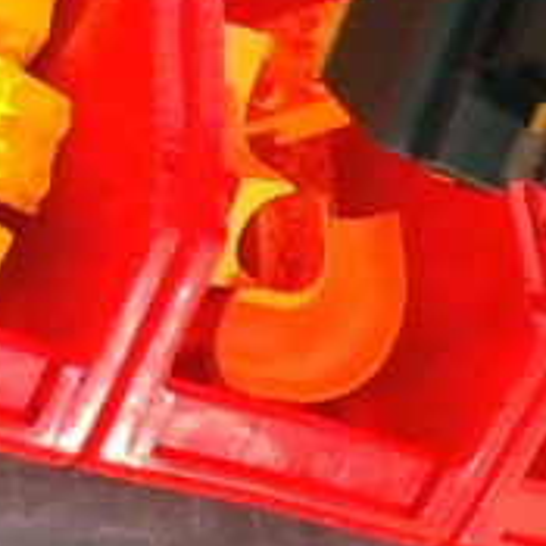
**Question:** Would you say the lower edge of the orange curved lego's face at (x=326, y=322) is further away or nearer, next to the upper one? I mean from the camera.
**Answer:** nearer

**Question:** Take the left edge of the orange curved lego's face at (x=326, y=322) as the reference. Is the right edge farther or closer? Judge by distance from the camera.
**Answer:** farther

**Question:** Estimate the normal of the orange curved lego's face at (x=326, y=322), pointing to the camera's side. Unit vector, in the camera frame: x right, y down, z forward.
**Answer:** (0.40, -0.40, -0.82)

